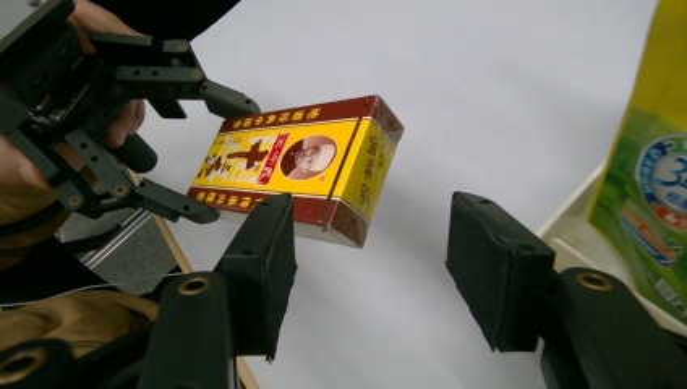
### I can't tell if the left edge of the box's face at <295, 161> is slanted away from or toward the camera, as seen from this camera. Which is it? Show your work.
Normal (right, down, forward): x=-0.54, y=-0.44, z=-0.72
Result: away

